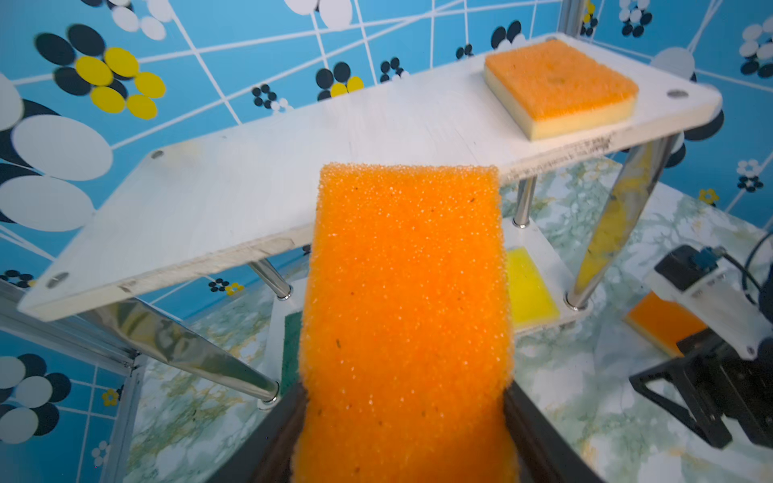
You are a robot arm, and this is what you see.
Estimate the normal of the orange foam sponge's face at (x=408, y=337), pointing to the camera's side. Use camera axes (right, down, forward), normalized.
[-0.04, -0.28, -0.96]

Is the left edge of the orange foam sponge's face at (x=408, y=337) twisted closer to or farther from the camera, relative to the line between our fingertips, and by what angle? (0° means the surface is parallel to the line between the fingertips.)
0 degrees

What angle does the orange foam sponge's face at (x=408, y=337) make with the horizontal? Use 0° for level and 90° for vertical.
27 degrees

